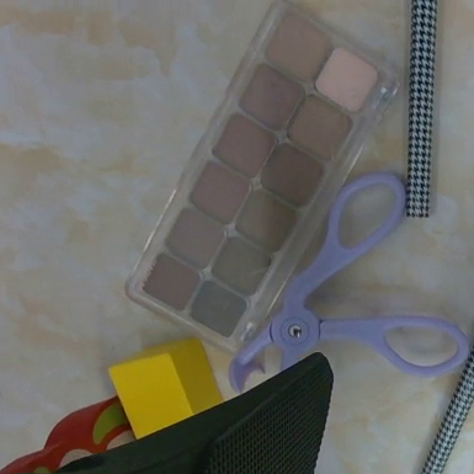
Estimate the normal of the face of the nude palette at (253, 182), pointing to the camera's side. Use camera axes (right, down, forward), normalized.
[-0.39, 0.07, -0.92]
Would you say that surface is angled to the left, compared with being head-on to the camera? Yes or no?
yes
